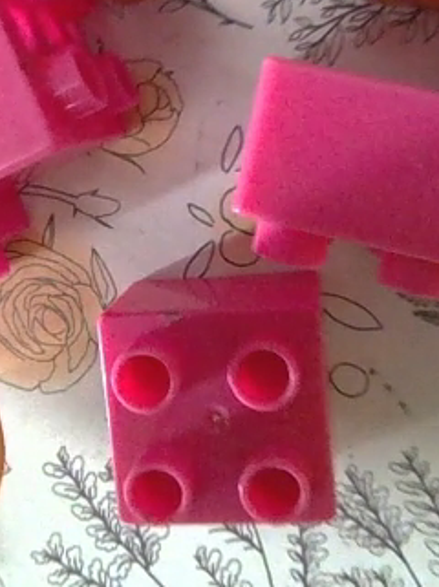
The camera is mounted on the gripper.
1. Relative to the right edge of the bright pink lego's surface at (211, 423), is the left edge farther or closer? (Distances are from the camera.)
farther
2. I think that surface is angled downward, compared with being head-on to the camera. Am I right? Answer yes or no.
yes
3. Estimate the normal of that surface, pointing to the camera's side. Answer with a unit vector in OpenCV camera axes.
[-0.16, 0.23, -0.96]
